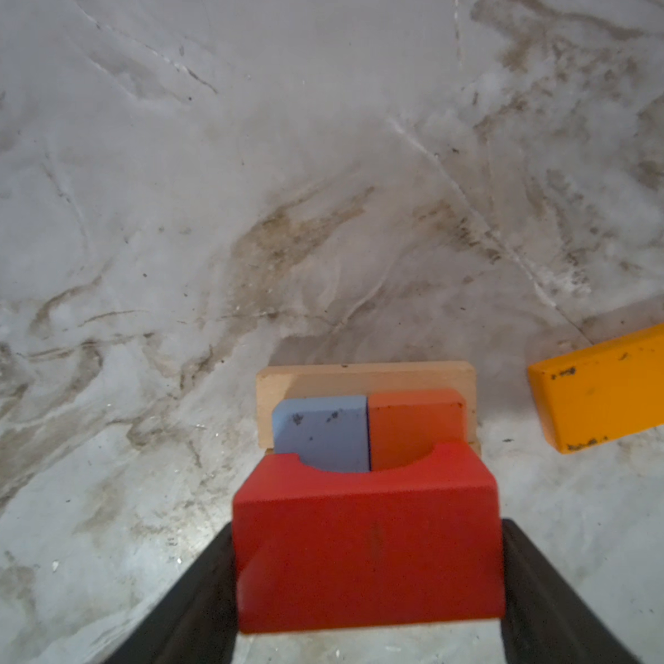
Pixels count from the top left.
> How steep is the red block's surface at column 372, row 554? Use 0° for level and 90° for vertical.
4 degrees
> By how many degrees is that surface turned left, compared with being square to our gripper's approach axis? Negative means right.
1
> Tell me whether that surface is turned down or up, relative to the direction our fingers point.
up
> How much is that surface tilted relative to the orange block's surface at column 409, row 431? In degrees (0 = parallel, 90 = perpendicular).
3 degrees
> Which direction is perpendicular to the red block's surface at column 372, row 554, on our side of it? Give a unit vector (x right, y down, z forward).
[-0.11, 0.02, -0.99]
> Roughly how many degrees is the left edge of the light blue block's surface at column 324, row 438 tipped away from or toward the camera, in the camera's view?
away from the camera by 8 degrees
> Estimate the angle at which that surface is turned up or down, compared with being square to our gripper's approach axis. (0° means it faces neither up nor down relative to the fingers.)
up by 23 degrees
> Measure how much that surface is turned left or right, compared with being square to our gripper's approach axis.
left by 1 degree
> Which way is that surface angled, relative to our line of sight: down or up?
down
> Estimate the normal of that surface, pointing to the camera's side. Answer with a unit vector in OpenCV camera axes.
[-0.11, 0.07, -0.99]
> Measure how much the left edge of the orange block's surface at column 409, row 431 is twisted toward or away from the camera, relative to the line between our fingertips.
away from the camera by 1 degree
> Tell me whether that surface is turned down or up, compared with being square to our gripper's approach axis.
up
